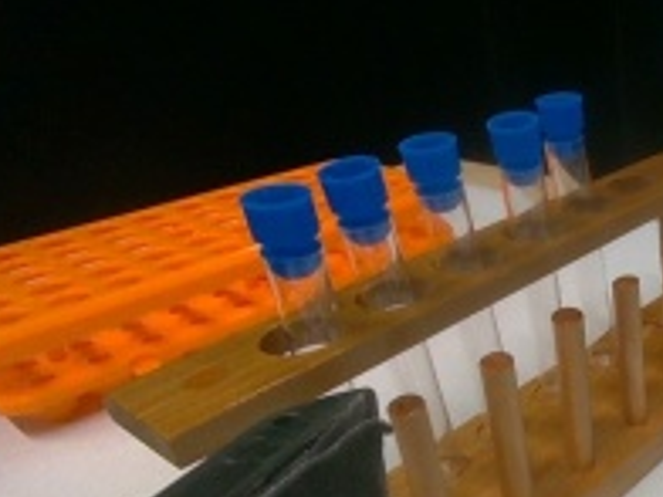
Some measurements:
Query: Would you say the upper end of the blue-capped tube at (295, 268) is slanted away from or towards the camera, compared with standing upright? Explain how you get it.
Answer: Ends: upper (273, 184); lower (317, 349)
Axis, lower to upper (right, down, forward): x=-0.16, y=-0.87, z=-0.46
Up: x=-0.22, y=-0.92, z=-0.31
Result: Towards.
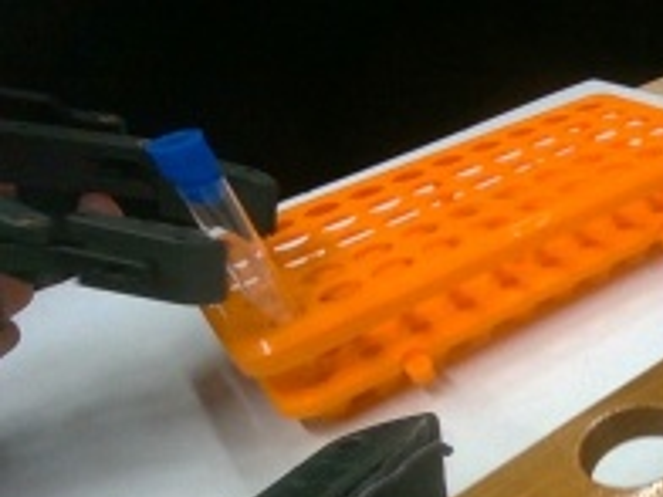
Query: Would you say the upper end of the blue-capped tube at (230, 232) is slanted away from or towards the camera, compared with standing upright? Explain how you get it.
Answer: Ends: upper (171, 133); lower (282, 320)
Axis, lower to upper (right, down, forward): x=-0.32, y=-0.80, z=-0.51
Up: x=-0.37, y=-0.85, z=-0.37
Result: Towards.
